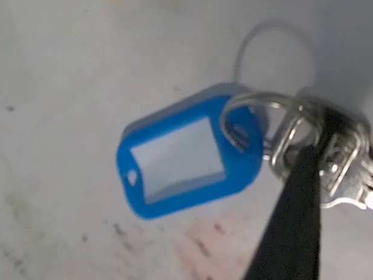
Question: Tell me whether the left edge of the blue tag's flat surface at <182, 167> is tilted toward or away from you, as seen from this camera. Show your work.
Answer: Normal (right, down, forward): x=-0.54, y=0.53, z=-0.66
Result: Away from me

